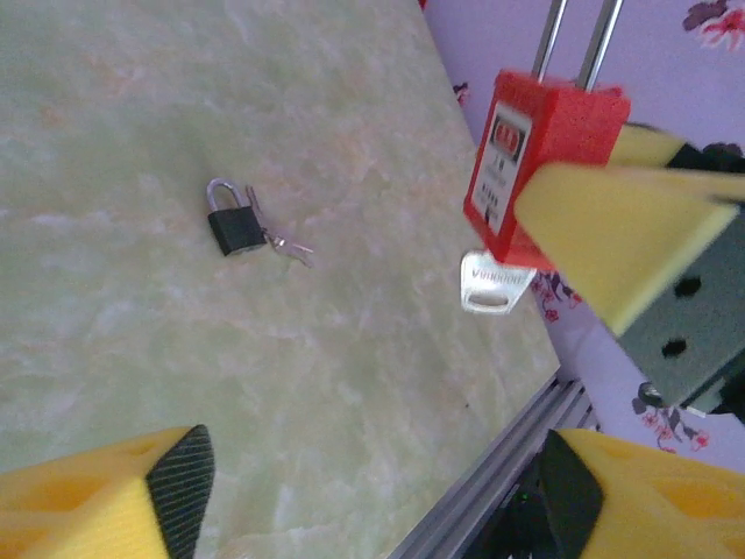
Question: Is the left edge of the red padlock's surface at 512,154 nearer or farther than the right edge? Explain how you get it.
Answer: Normal (right, down, forward): x=-0.98, y=-0.05, z=-0.18
Result: farther

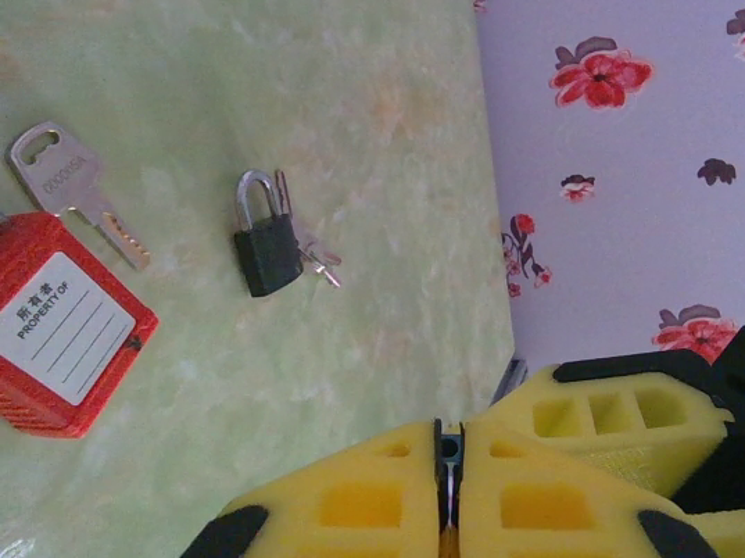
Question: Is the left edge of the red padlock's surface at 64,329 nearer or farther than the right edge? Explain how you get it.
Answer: Normal (right, down, forward): x=0.89, y=-0.05, z=-0.45
Result: nearer

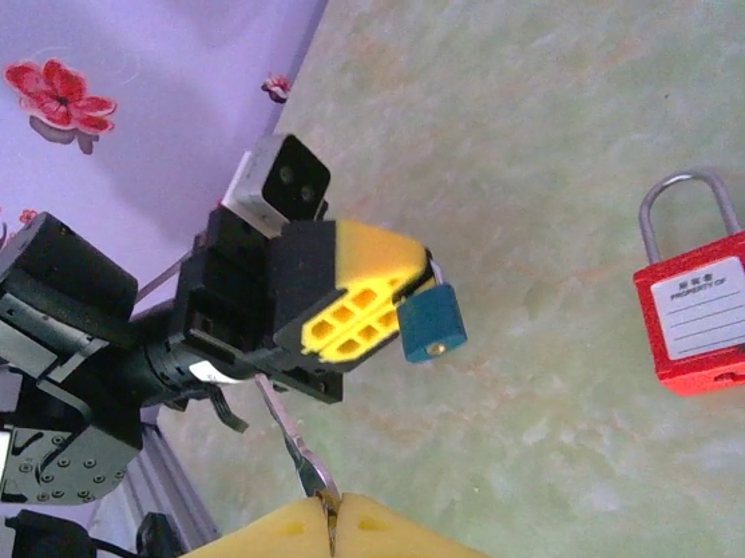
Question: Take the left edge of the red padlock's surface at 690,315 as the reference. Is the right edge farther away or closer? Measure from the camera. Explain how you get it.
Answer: Normal (right, down, forward): x=-0.74, y=-0.37, z=-0.56
Result: closer

